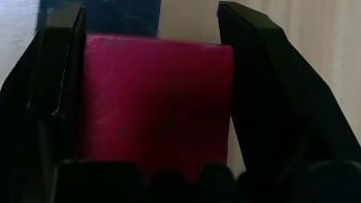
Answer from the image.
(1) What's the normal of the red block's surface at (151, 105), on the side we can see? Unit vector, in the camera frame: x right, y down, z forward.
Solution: [0.25, 0.13, -0.96]
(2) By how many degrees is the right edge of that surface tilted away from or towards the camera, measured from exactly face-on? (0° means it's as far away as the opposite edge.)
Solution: 11 degrees away from the camera
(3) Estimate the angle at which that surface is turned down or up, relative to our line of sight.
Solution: 8 degrees down
